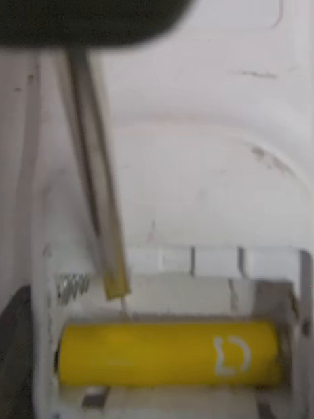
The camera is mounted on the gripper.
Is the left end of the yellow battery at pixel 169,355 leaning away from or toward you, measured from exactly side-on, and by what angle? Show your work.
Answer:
Ends: left 57,357; right 281,353
Axis, right to left (right, down, forward): (-1.00, 0.02, 0.03)
Result: away from me by 1 degree
